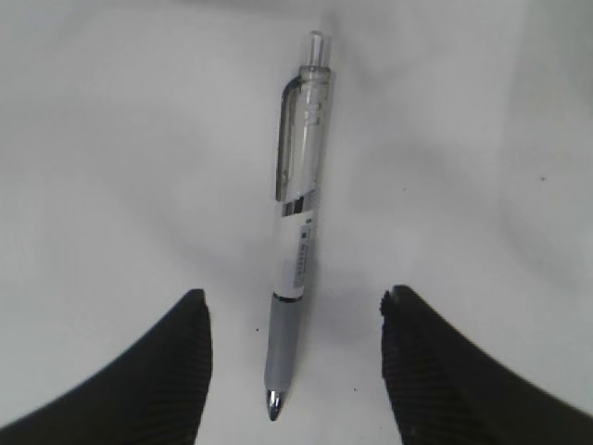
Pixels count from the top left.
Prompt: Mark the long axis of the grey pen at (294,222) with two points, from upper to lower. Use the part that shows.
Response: (313,31) and (273,420)

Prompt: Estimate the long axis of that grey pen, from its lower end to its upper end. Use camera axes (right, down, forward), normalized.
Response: x=0.10, y=-0.96, z=-0.27

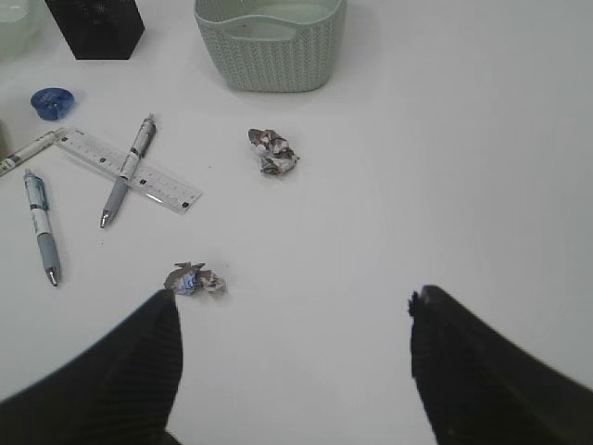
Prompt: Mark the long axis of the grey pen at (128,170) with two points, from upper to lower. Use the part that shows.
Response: (154,115) and (101,227)

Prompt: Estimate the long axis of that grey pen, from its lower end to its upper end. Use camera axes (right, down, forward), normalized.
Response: x=0.13, y=-0.82, z=0.56

